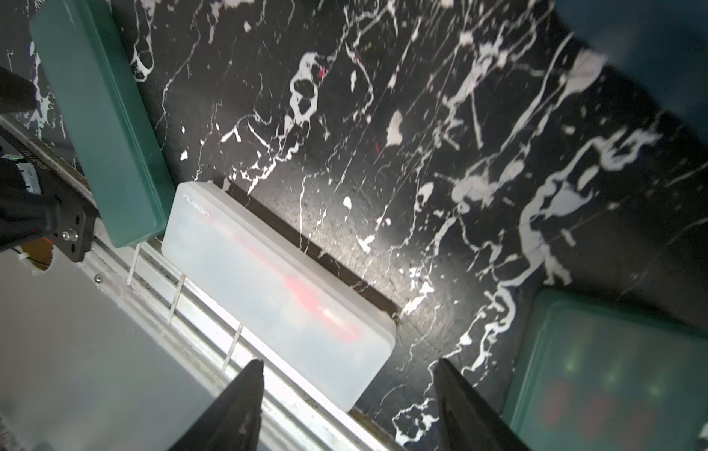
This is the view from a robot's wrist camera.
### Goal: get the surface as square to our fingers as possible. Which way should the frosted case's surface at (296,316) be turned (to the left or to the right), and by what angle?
Turn it to the right by 19 degrees

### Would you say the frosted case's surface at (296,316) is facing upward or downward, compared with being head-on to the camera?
Downward

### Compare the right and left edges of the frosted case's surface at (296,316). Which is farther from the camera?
The left edge

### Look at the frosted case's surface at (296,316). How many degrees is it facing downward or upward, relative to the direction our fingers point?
Upward by 17 degrees

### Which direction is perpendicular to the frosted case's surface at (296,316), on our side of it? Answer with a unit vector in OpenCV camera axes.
x=-0.31, y=0.15, z=-0.94

